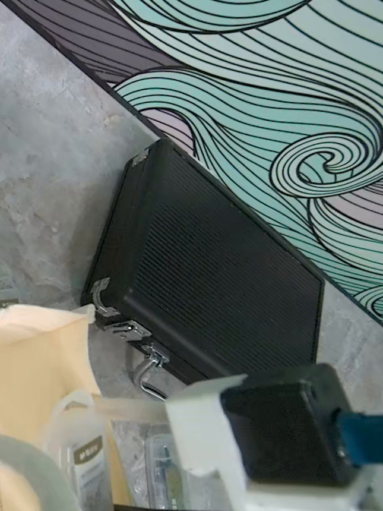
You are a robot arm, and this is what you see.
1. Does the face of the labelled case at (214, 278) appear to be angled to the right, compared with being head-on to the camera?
Yes.
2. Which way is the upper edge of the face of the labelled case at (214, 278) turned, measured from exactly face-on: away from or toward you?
Away.
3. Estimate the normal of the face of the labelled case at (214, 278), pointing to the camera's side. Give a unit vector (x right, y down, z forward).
(0.78, -0.26, -0.56)
